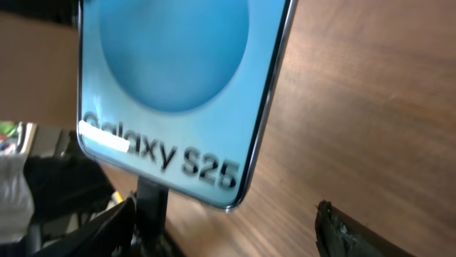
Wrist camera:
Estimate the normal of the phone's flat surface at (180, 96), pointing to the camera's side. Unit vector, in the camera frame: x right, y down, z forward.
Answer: (-0.31, 0.17, -0.94)
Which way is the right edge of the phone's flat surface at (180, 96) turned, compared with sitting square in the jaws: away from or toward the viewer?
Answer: toward
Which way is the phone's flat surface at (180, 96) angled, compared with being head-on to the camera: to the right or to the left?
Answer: left
